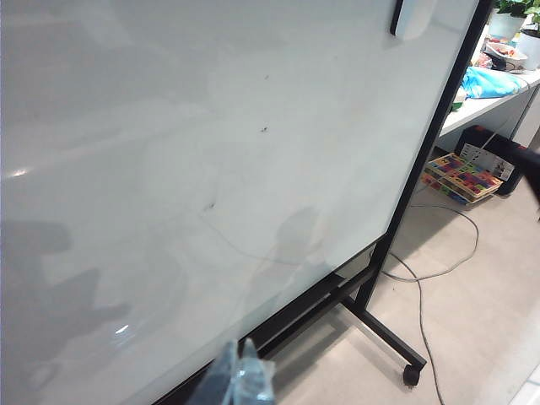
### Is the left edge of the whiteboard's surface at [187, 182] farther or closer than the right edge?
Closer

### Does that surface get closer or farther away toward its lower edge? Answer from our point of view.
Farther away

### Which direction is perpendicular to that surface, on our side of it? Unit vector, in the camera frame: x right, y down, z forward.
[0.67, 0.51, -0.54]

